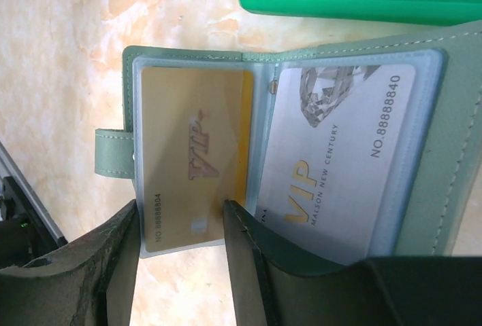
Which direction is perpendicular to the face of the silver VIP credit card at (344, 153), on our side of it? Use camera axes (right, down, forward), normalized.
x=-0.78, y=-0.02, z=-0.63
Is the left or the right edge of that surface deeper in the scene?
left
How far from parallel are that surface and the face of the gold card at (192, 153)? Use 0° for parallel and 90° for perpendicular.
84°
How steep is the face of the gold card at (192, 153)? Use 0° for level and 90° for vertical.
64°
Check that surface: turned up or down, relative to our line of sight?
down
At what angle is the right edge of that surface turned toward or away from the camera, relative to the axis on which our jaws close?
away by 23°
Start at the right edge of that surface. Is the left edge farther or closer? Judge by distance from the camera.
closer
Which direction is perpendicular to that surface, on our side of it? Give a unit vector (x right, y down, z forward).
x=0.53, y=0.22, z=-0.82
